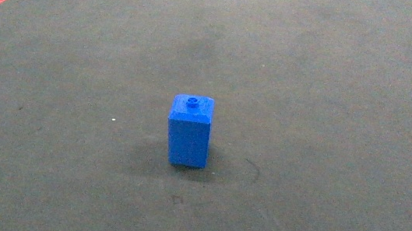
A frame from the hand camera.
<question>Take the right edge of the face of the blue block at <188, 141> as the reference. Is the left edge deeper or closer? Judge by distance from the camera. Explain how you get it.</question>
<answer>Normal (right, down, forward): [-0.11, 0.59, -0.80]
Result: deeper</answer>
